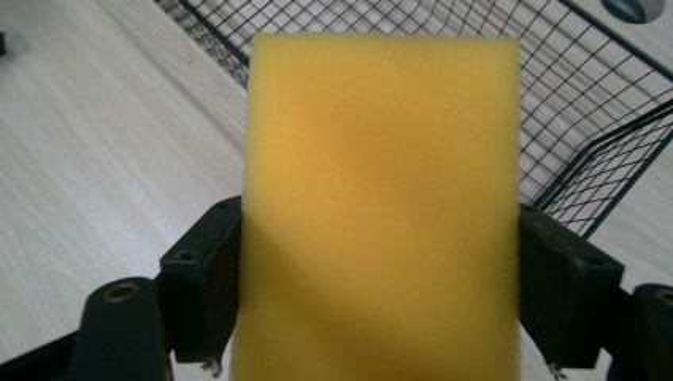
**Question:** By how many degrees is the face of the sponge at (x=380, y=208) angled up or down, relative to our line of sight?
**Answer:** 0°.

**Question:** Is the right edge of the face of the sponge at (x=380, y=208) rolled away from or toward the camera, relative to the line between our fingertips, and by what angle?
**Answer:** Toward by 2°.

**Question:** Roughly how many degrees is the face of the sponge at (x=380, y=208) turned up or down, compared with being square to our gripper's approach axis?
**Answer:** Up by 20°.

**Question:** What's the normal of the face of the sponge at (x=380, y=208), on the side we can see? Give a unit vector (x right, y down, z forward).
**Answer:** [-0.02, -0.06, -1.00]

